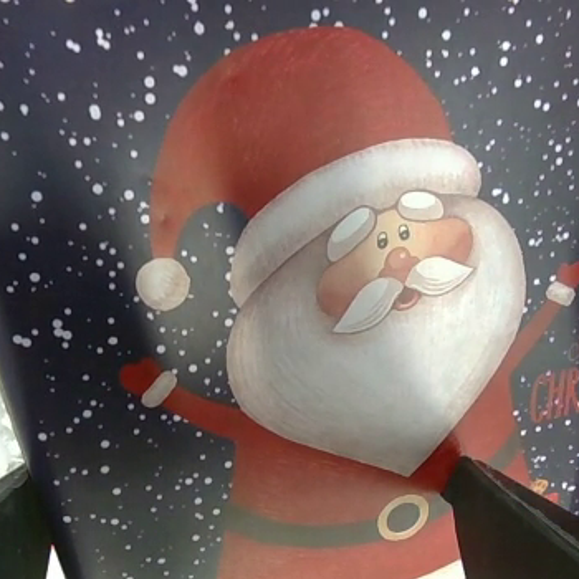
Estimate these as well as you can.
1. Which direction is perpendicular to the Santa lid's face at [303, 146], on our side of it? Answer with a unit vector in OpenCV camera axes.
(0.33, 0.30, -0.90)
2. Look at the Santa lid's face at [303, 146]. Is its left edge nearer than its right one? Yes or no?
yes
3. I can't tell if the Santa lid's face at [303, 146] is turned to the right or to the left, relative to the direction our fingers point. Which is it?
right
